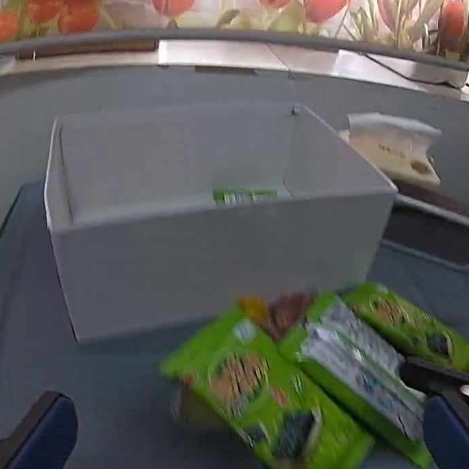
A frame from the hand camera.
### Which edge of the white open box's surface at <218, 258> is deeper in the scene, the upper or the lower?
The lower edge

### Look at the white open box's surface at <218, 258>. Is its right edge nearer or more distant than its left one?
More distant

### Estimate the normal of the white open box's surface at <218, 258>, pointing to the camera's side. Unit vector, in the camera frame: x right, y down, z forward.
[0.32, 0.59, -0.74]

